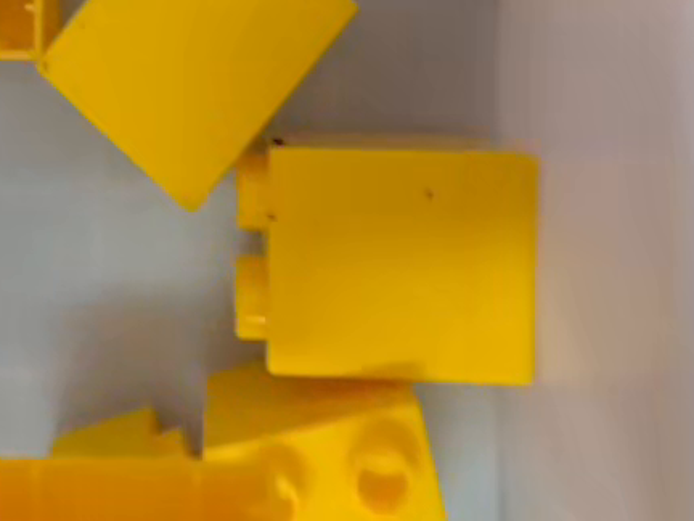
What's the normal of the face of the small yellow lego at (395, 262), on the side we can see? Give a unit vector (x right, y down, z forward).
x=0.13, y=0.18, z=-0.98

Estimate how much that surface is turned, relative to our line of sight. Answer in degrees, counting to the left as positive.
-10

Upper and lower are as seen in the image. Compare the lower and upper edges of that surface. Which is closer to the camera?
the upper edge

